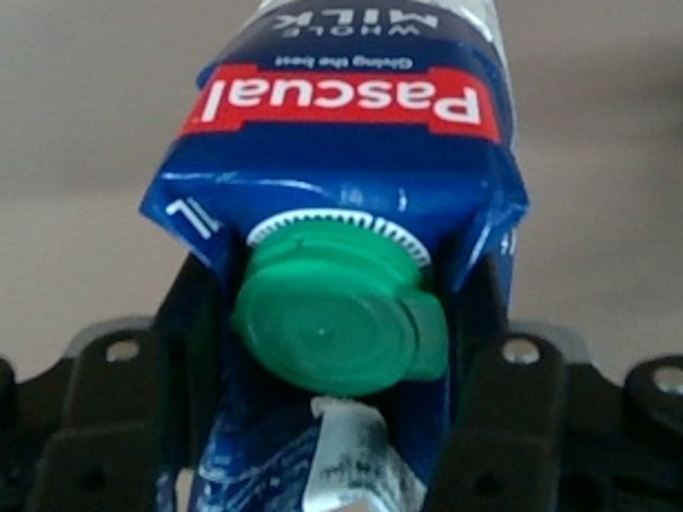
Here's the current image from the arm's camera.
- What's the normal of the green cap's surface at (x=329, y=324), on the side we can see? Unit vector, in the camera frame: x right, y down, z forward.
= [-0.20, 0.62, -0.76]
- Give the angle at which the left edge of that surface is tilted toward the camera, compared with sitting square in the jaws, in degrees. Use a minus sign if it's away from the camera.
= -9
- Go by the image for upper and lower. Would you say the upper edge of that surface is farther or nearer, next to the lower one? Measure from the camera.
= nearer
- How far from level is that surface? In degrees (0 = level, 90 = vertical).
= 14 deg
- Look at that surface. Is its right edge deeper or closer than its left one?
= closer
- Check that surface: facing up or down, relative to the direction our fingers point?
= down
